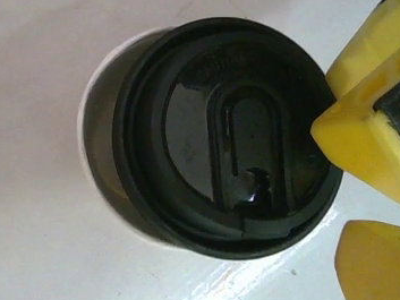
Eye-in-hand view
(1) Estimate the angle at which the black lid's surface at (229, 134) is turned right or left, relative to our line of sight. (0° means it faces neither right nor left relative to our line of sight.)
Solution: 23 degrees right
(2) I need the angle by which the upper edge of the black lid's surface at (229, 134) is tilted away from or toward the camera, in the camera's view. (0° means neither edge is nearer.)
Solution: 2 degrees away from the camera
